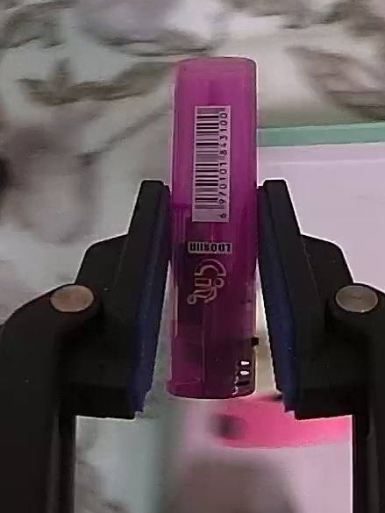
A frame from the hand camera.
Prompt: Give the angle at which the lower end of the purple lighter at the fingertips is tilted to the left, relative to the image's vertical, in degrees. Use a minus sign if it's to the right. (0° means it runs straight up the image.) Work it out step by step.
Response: Ends: lower [213, 398]; upper [215, 58]
Result: 0

